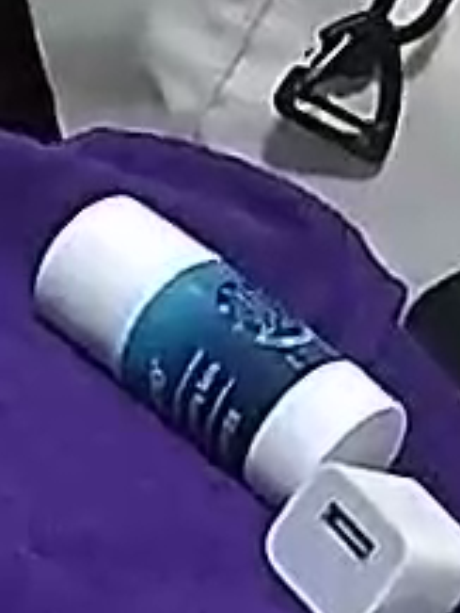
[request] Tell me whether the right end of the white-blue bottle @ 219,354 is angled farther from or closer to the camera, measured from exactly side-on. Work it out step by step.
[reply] Ends: right 375,482; left 56,235
Axis, left to right (right, down, forward): x=0.73, y=0.55, z=-0.40
Result: Closer.
